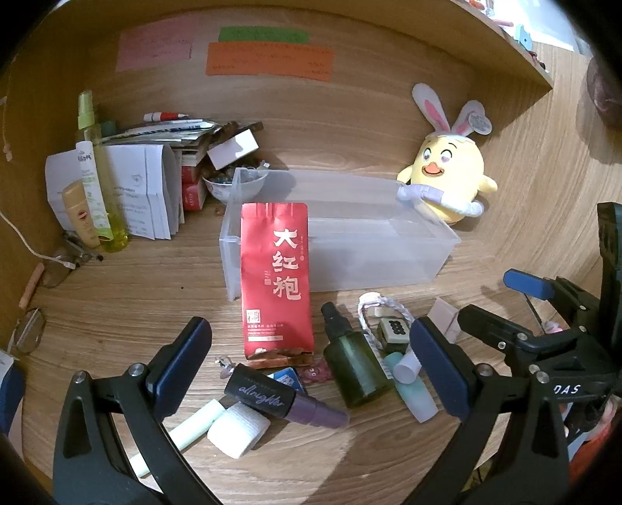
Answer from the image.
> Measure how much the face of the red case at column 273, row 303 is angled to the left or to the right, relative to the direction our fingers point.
12 degrees right.
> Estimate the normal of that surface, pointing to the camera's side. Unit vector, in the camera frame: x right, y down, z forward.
[0.20, -0.20, -0.96]
